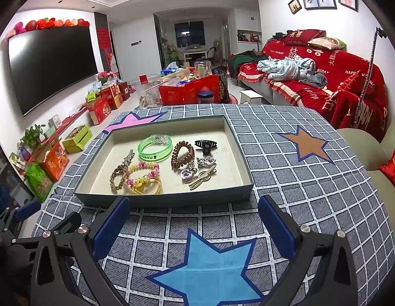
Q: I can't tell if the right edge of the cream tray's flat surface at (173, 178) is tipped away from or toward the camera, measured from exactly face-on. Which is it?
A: toward the camera
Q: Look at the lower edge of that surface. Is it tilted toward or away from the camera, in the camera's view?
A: toward the camera
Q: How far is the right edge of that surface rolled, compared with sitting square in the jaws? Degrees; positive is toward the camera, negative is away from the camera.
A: 6
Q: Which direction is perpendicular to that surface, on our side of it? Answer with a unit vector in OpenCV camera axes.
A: (-0.08, -0.77, -0.63)
